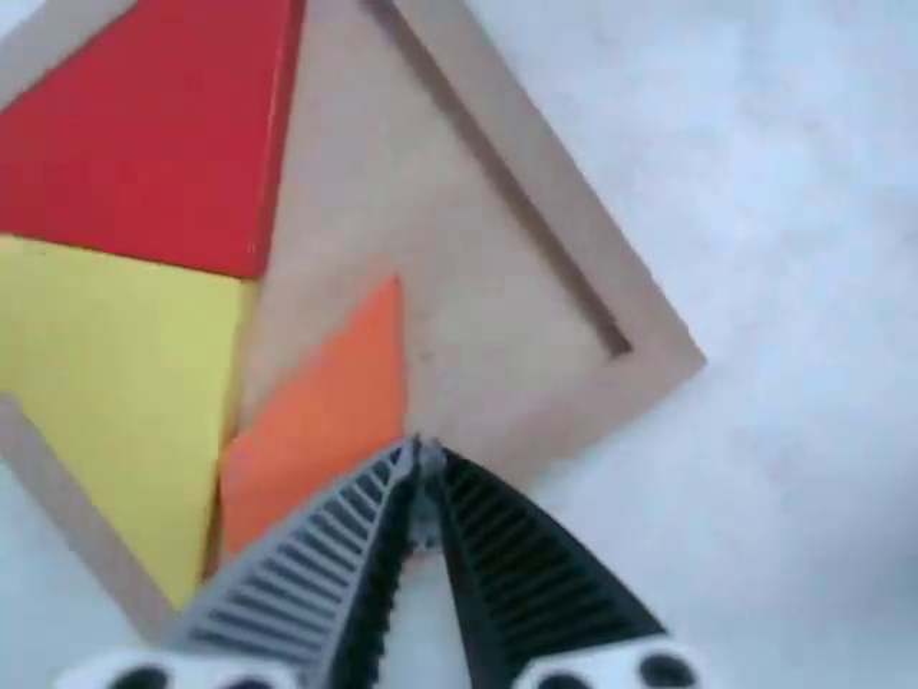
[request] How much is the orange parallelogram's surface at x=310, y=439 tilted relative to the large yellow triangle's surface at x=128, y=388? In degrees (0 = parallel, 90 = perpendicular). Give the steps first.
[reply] Normal (right, down, forward): [-0.03, -0.04, -1.00]
Other normal: [-0.02, 0.13, -0.99]
Result: 10°
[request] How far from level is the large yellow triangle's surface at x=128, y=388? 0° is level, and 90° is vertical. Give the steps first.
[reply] Normal (right, down, forward): [-0.02, 0.13, -0.99]
Up: [-0.02, 0.12, -0.99]
Result: 1°
